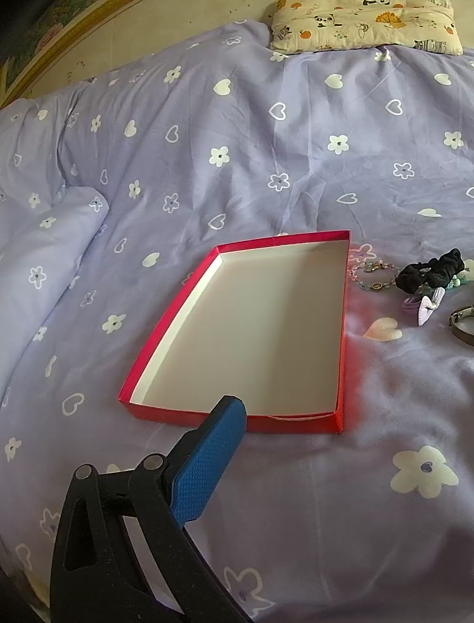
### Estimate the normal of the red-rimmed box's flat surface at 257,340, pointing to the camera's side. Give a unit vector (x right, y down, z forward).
(-0.33, -0.76, -0.55)

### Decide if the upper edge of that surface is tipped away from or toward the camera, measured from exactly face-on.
away from the camera

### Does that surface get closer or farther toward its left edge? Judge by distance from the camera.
farther

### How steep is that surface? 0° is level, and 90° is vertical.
3°

